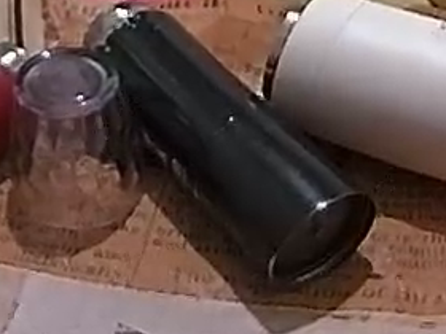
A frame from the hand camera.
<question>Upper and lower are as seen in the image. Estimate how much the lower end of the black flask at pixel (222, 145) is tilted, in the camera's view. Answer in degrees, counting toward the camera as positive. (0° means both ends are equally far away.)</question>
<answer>35</answer>
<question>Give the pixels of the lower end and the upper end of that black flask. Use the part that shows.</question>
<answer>(337, 269) and (110, 16)</answer>
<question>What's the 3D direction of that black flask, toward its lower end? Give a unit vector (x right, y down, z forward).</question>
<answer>[0.54, 0.64, -0.55]</answer>
